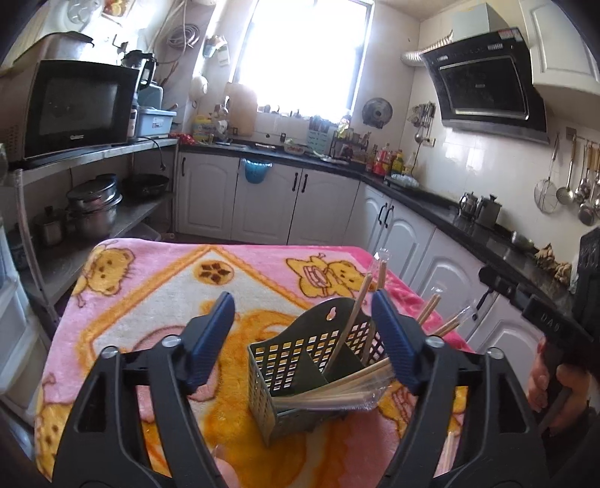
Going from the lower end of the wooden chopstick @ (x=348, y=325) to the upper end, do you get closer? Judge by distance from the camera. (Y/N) Y
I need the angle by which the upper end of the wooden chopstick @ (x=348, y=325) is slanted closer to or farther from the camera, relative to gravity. 8 degrees farther.
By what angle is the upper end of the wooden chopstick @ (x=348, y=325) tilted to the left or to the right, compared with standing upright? 1 degree left.
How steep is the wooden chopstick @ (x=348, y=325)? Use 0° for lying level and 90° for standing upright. 82 degrees.
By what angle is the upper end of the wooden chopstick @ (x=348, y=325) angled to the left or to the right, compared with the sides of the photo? 25 degrees right.
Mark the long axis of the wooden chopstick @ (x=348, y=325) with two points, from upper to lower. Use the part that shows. (x=370, y=273) and (x=323, y=375)
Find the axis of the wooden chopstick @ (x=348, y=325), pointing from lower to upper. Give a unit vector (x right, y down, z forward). x=0.25, y=-0.92, z=-0.30
